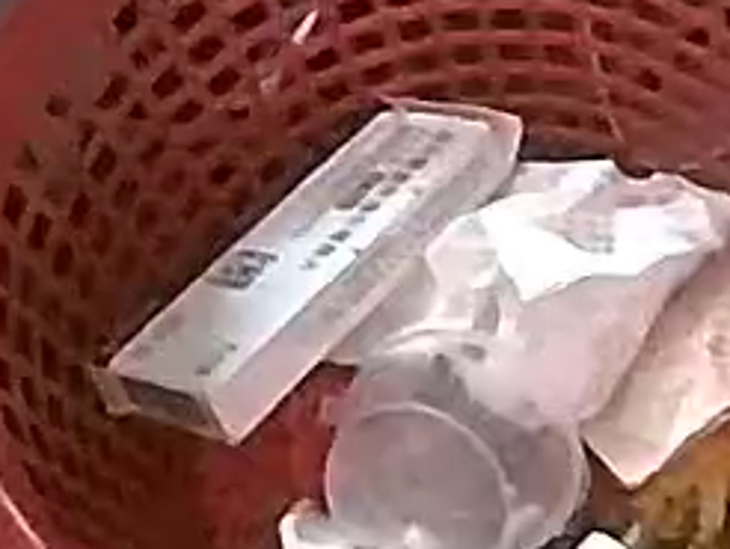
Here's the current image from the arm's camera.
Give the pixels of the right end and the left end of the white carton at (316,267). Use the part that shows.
(495,97) and (139,438)
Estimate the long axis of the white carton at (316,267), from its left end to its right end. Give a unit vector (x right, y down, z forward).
x=0.65, y=-0.64, z=0.41
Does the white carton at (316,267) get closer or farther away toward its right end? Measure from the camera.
Farther away
